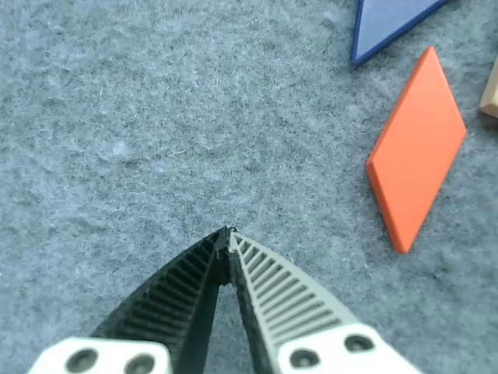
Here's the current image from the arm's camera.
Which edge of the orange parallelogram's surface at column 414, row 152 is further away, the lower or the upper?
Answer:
the upper edge
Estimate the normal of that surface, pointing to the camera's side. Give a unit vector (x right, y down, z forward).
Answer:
(-0.05, -0.08, -1.00)
